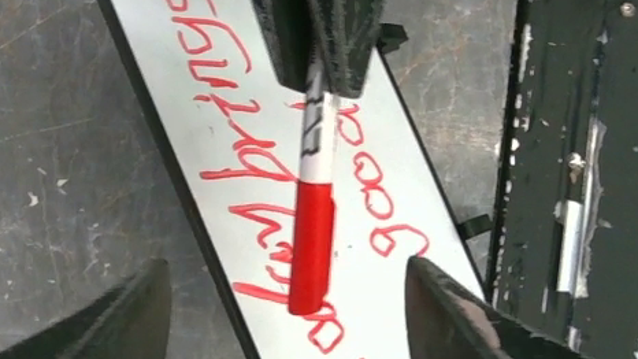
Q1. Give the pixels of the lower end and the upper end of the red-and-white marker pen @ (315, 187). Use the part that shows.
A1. (306, 316) and (324, 58)

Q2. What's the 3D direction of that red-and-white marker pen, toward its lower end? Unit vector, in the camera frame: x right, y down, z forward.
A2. x=-0.07, y=0.98, z=0.21

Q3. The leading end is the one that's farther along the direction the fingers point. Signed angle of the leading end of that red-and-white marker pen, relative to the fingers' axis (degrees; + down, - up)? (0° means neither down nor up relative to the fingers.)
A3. -54

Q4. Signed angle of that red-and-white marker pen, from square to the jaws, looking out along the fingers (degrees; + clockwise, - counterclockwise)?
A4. 4

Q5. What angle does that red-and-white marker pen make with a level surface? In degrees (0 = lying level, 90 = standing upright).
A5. 17°

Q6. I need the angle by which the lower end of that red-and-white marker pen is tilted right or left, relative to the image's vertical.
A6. left by 4°

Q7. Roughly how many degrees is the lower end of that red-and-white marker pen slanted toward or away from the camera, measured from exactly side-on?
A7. away from the camera by 14°

